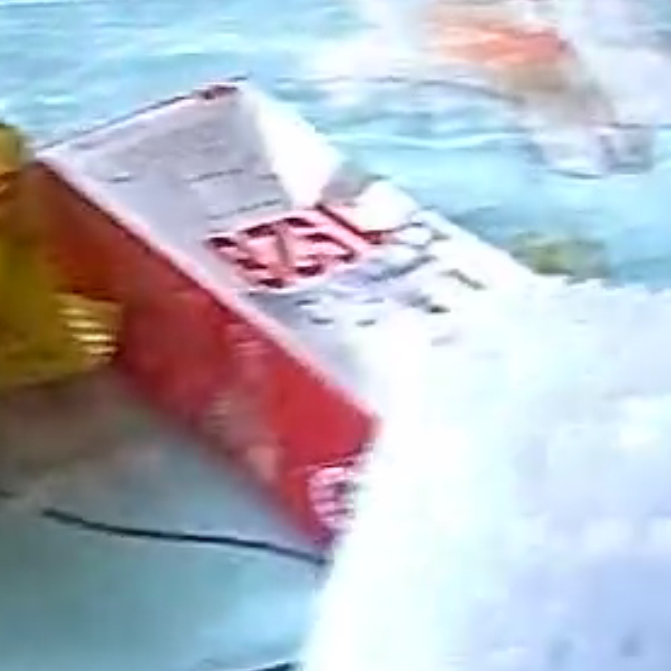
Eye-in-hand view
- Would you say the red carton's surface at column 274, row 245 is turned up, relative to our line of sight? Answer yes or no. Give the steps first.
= Normal (right, down, forward): (0.12, -0.74, -0.66)
Result: Yes
